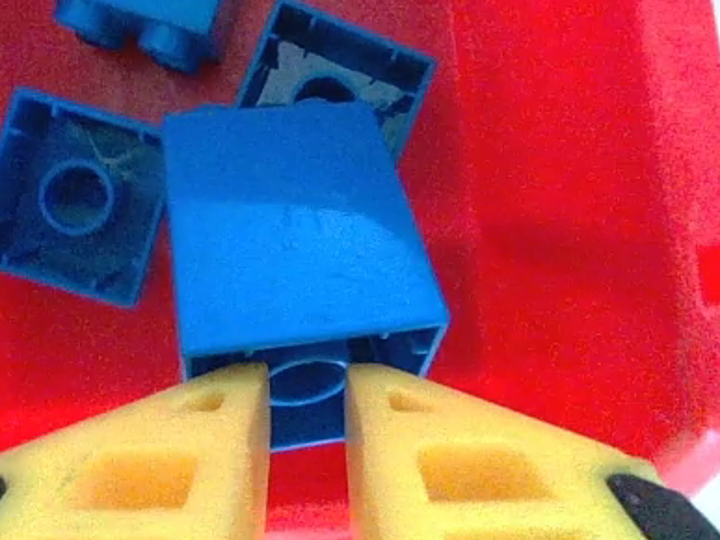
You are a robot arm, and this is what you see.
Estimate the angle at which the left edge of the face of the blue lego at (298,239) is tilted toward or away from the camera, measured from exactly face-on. 0°
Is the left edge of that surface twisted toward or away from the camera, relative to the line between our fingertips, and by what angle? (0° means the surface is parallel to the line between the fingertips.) toward by 1°
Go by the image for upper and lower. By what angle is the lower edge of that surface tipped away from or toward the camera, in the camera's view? toward by 39°
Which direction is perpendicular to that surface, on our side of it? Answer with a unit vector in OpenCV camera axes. [0.06, -0.60, -0.80]
